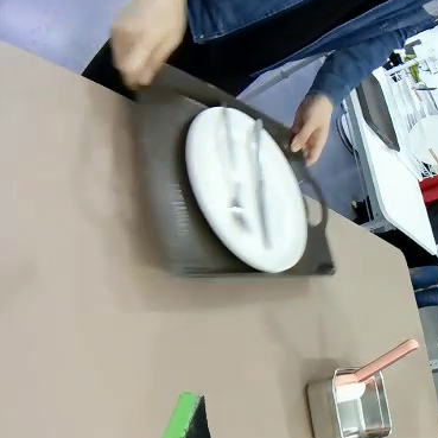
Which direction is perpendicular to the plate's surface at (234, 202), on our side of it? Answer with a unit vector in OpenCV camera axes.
(0.68, -0.34, -0.65)
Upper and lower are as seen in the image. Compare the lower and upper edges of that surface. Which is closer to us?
the lower edge
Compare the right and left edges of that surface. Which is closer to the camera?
the left edge
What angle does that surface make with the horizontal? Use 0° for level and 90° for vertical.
3 degrees
